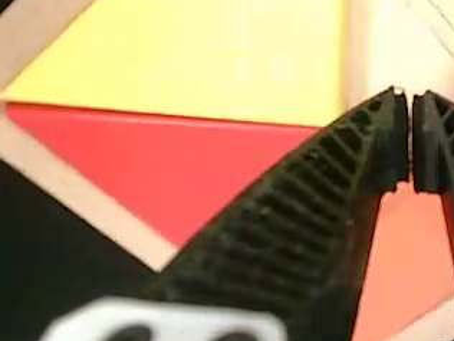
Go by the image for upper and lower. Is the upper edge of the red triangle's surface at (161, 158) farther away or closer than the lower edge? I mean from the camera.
closer
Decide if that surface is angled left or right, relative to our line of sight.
left
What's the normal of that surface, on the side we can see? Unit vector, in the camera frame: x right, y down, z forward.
(-0.25, 0.64, -0.73)
